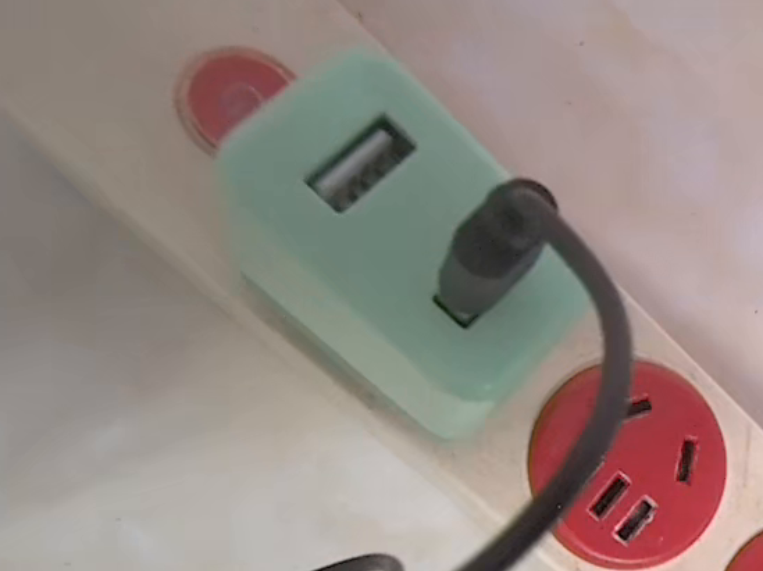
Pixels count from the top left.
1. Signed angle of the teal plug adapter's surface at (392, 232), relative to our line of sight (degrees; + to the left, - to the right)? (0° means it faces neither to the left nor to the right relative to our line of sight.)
1
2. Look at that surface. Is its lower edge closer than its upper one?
Yep
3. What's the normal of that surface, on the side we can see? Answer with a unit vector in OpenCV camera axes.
[-0.02, -0.21, -0.98]
